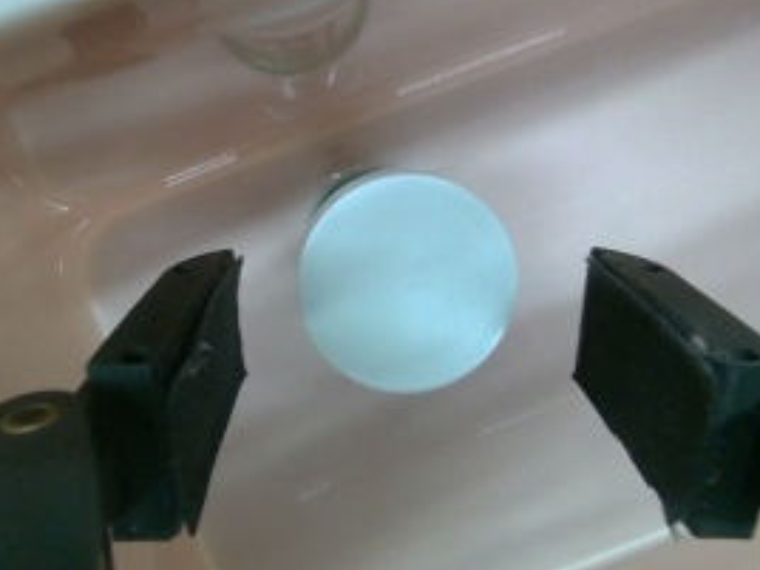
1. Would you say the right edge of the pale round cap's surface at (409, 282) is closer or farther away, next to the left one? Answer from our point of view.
Farther away
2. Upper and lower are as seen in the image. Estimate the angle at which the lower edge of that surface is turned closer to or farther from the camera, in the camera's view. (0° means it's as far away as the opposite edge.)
10 degrees farther from the camera
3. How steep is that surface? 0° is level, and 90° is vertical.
2 degrees
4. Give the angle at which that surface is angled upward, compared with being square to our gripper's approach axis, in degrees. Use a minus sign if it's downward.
10
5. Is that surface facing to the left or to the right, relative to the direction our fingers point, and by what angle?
3 degrees to the right
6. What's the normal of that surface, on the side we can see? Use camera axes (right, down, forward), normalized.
(0.09, 0.17, -0.98)
